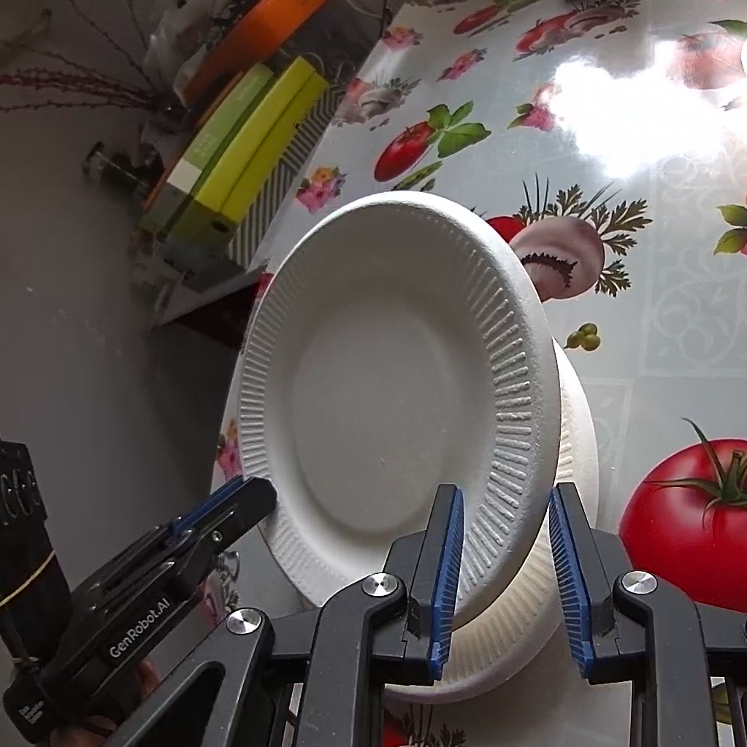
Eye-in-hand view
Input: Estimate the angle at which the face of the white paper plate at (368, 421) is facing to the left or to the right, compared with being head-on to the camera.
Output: 45 deg to the left
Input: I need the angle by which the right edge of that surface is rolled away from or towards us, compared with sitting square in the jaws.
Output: 29 deg towards us
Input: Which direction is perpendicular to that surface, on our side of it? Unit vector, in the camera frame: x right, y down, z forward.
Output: (-0.70, -0.09, -0.71)
